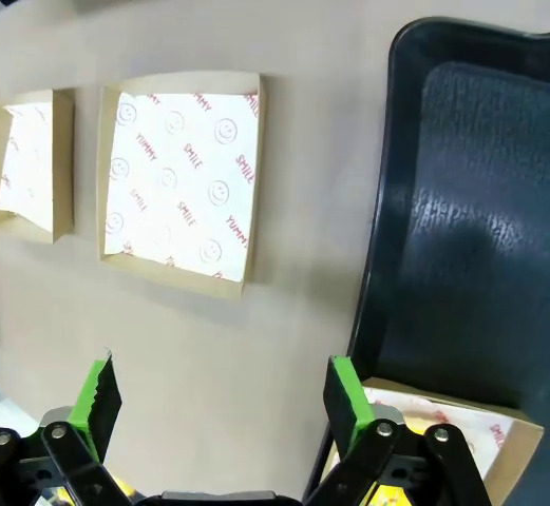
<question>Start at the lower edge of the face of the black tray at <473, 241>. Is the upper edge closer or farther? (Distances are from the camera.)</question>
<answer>Closer</answer>
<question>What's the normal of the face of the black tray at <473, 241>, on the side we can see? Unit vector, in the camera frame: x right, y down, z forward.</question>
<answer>x=-0.35, y=0.19, z=-0.92</answer>
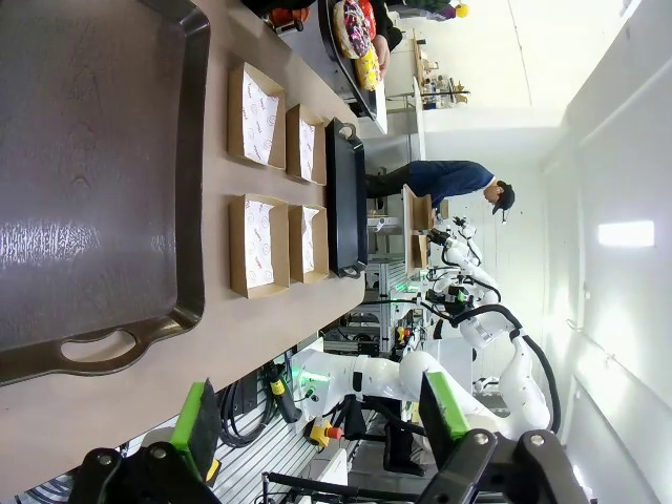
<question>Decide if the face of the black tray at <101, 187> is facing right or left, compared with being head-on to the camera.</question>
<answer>Right</answer>
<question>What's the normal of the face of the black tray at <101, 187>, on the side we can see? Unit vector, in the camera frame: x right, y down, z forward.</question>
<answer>x=0.94, y=-0.02, z=-0.33</answer>
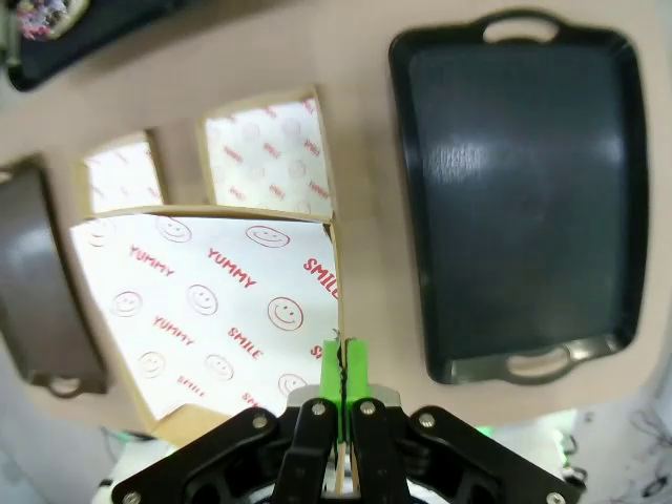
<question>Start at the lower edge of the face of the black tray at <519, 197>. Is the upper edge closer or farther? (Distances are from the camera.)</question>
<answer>Closer</answer>
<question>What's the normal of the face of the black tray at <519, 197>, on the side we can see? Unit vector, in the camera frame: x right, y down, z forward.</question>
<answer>x=-0.11, y=0.29, z=-0.95</answer>
